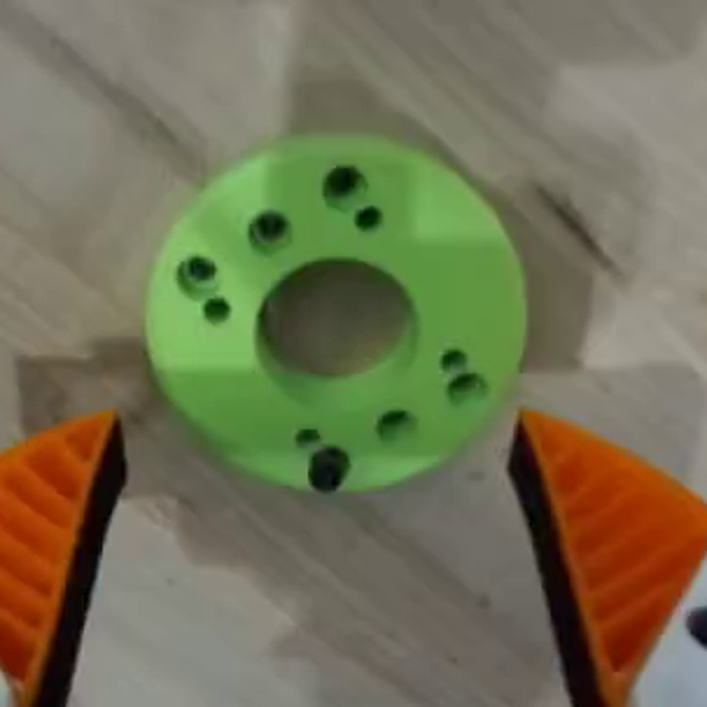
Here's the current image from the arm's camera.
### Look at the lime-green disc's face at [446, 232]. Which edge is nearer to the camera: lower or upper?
the upper edge

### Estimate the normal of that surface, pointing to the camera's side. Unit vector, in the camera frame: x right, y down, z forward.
[0.05, 0.39, -0.92]

